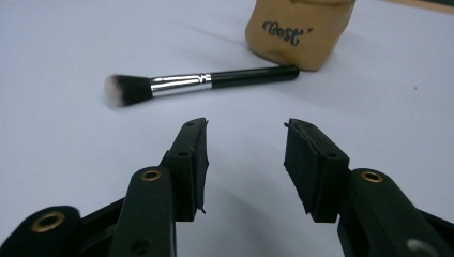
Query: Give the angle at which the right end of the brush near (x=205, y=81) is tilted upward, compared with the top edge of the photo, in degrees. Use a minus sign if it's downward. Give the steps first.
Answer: Ends: right (x=299, y=71); left (x=105, y=92)
Result: 6
